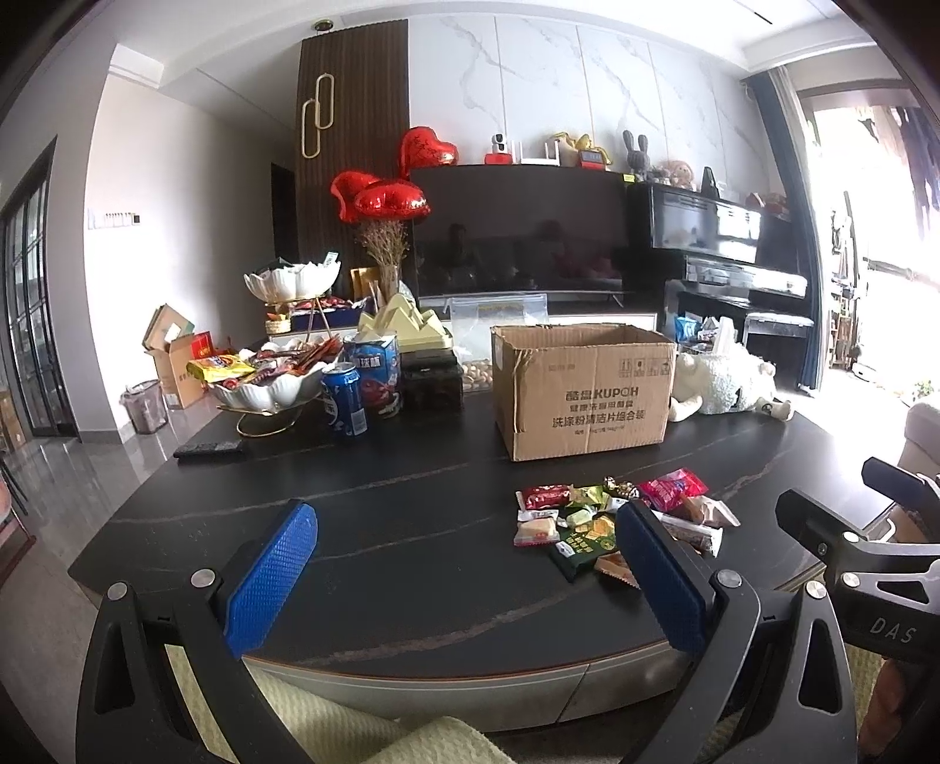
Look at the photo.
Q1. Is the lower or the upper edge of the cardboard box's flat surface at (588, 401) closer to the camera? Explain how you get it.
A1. Normal (right, down, forward): [0.09, 0.36, -0.93]
Result: upper

